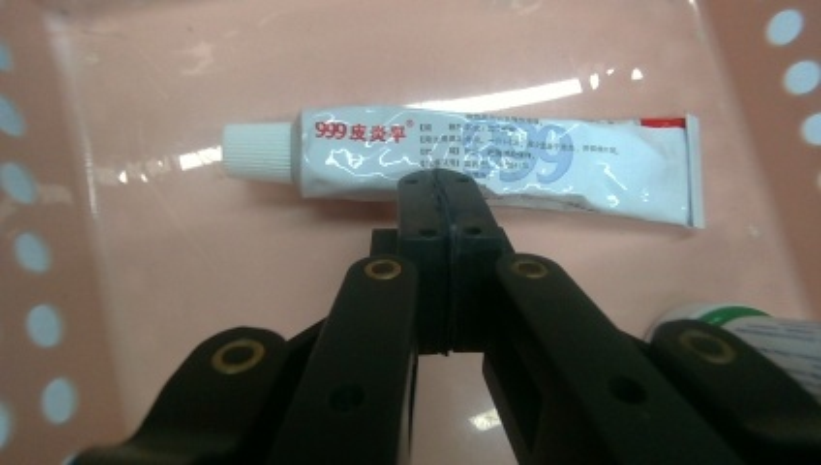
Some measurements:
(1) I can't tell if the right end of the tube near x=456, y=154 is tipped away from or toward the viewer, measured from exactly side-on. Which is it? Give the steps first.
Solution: Ends: right x=713, y=170; left x=223, y=141
Axis, left to right (right, down, forward): [0.98, 0.02, 0.18]
Result: Away from the viewer.
